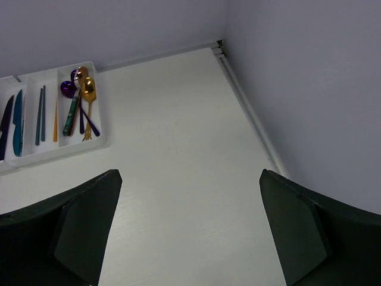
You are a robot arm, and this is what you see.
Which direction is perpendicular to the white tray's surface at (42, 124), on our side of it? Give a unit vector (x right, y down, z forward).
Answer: (0.01, -0.47, -0.88)
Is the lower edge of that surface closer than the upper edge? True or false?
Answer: True.
